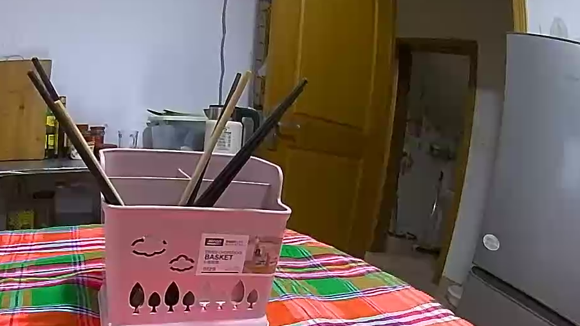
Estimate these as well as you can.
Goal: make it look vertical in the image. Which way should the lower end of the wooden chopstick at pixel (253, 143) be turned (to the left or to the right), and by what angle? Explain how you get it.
Ends: lower (200, 208); upper (306, 79)
Result: Turn it to the right by 39 degrees
